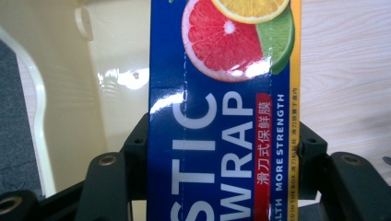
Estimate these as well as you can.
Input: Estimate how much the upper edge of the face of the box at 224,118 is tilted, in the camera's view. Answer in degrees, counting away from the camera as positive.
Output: -2
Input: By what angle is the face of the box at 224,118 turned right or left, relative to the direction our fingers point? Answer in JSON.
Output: {"direction": "left", "degrees": 1}
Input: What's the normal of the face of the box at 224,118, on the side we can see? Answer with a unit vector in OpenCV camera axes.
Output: (-0.01, 0.00, -1.00)
